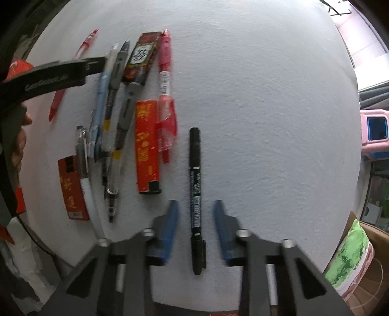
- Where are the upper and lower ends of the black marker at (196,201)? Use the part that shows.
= (193,127) and (198,275)
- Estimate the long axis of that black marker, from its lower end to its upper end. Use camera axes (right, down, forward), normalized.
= [-0.03, -1.00, 0.00]
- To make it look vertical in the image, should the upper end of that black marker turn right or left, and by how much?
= turn it right by 2 degrees
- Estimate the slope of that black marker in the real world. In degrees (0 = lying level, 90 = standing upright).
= 2 degrees
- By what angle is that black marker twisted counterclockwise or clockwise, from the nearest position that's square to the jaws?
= counterclockwise by 2 degrees
